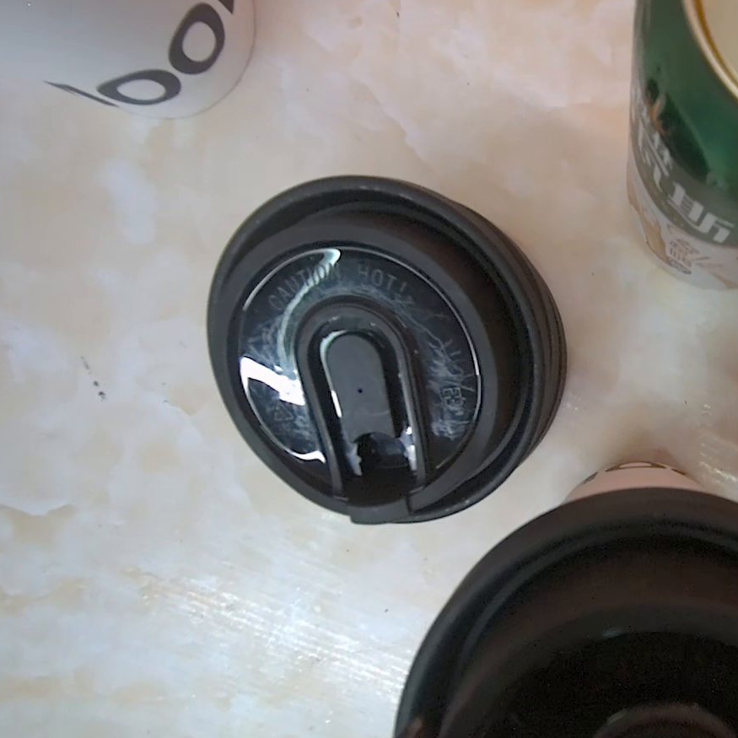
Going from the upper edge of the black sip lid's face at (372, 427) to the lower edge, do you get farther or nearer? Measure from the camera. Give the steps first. Normal (right, down, forward): [-0.41, 0.17, -0.90]
Result: Farther.
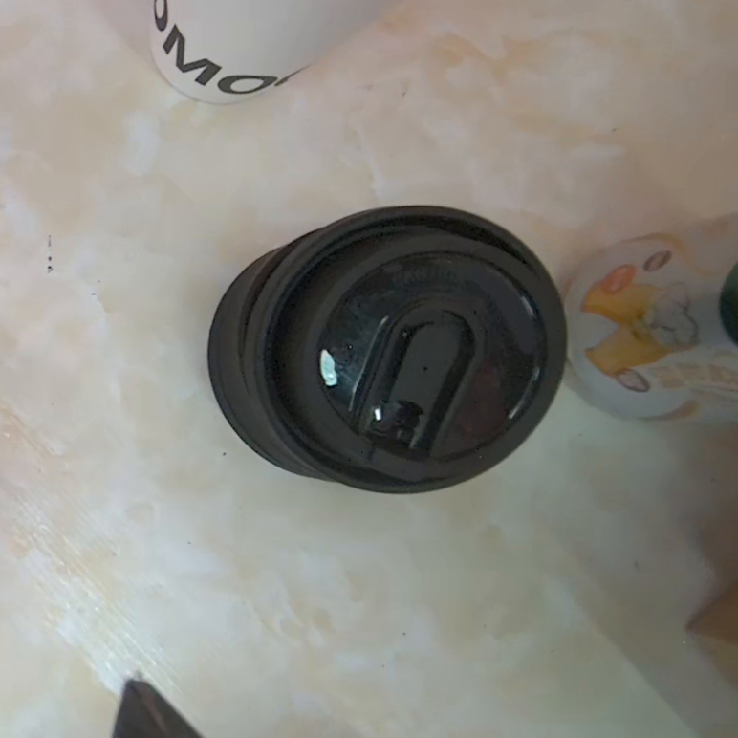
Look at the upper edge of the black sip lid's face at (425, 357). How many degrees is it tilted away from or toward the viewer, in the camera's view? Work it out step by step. Normal (right, down, forward): [0.45, 0.08, -0.89]
Result: 4 deg toward.
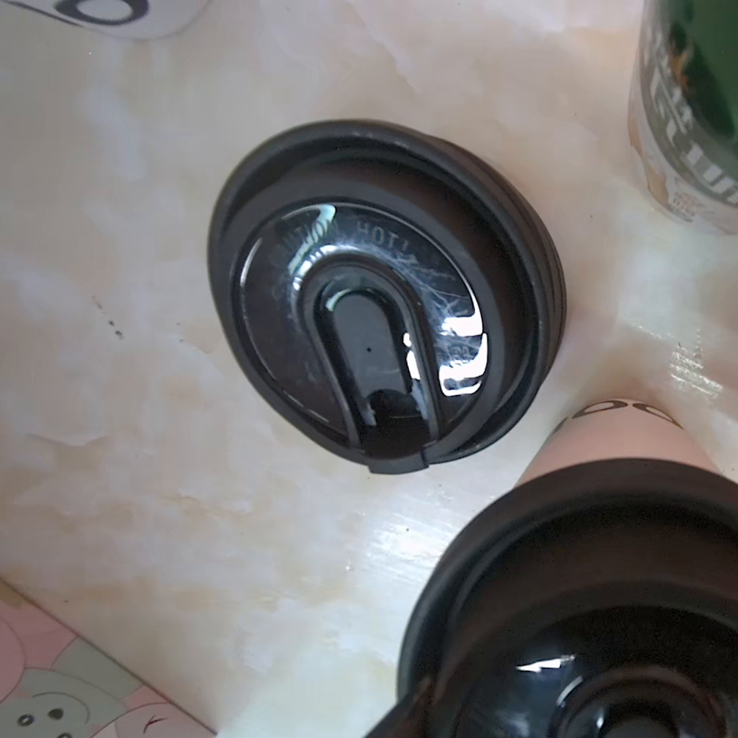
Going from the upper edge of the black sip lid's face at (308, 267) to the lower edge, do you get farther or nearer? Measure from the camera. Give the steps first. Normal (right, down, forward): [-0.40, 0.36, -0.84]
Result: Farther.
